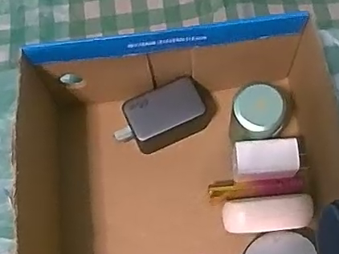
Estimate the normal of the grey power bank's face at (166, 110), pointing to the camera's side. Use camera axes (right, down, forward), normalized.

(-0.05, -0.33, -0.94)

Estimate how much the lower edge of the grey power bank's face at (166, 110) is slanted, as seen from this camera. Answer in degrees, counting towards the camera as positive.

21

